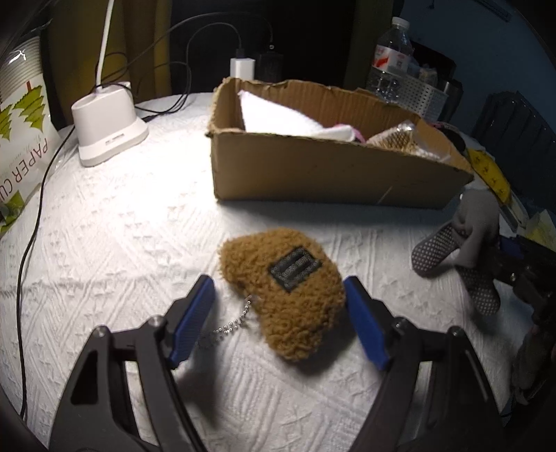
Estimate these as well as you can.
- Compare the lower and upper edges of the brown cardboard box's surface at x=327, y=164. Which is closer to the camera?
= upper
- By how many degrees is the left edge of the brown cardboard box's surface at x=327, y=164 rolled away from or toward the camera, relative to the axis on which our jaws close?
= toward by 3°
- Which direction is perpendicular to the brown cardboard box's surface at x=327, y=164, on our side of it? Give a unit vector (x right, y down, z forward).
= x=0.07, y=0.88, z=-0.47
